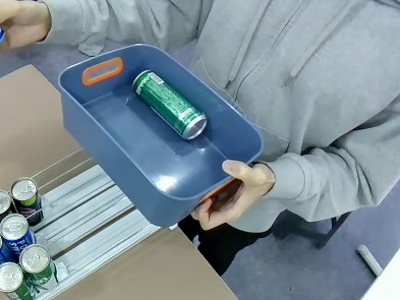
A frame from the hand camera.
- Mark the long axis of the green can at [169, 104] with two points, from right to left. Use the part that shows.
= [200, 133] and [137, 75]
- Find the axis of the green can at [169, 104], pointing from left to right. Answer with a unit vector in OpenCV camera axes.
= (0.65, 0.67, -0.35)
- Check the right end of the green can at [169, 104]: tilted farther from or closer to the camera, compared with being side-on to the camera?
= Closer to the camera.
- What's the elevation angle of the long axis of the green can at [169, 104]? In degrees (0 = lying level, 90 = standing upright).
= 1°.
